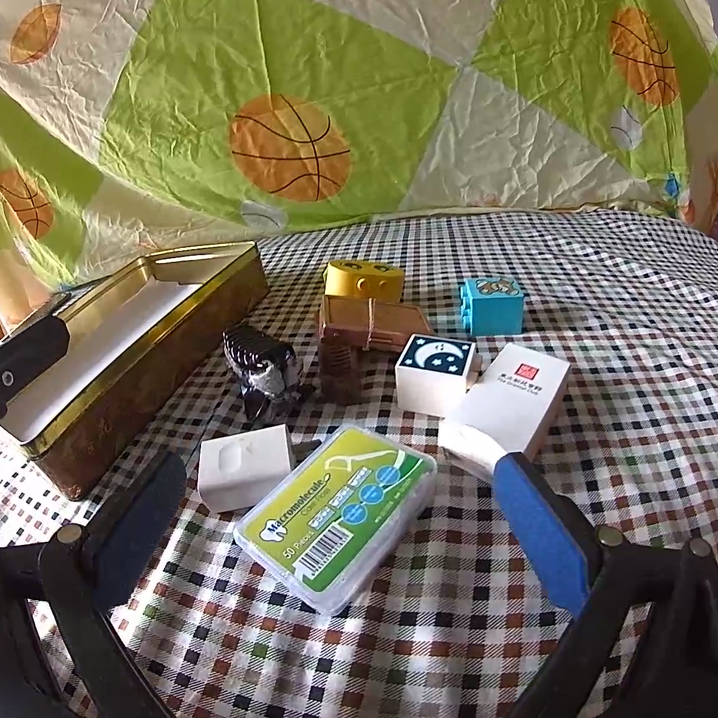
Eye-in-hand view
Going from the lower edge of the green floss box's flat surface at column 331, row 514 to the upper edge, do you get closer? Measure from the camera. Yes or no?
no
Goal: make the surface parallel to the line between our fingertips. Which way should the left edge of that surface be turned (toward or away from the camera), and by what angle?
turn it 8° toward the camera
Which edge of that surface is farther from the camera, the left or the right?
the left edge
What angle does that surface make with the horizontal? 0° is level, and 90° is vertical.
3°
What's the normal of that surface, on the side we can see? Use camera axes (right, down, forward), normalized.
(-0.09, -0.78, -0.62)
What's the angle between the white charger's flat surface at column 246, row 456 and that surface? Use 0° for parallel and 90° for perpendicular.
3°
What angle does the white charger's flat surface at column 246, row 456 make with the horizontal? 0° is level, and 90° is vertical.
3°
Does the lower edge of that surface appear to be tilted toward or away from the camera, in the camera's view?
toward the camera
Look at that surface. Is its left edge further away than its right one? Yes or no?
yes
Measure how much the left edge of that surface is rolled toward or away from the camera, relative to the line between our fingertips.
8° away from the camera
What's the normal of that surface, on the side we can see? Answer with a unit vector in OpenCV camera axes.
(-0.10, -0.81, -0.58)
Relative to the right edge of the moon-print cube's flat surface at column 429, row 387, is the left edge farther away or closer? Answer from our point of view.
farther away
